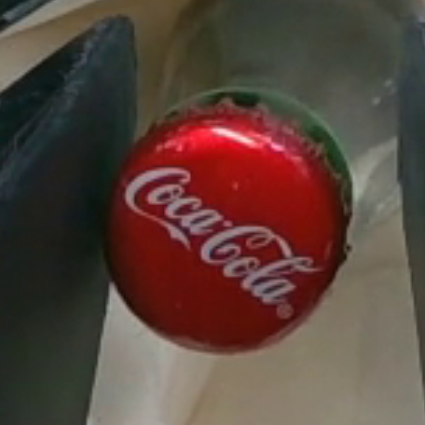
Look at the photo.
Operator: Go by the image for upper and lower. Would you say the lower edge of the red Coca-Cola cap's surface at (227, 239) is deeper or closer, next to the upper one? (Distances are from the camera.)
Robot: Deeper.
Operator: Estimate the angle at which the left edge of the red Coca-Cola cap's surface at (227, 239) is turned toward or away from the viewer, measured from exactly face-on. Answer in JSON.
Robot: {"direction": "away", "degrees": 6}
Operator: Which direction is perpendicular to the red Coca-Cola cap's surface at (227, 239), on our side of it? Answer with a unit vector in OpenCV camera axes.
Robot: x=-0.11, y=0.26, z=-0.96
